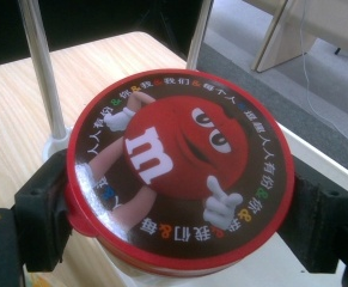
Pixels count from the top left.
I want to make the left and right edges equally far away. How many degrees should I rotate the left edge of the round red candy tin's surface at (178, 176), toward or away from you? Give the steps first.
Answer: Normal (right, down, forward): (0.16, -0.47, -0.87)
Result: turn it away from me by 11 deg
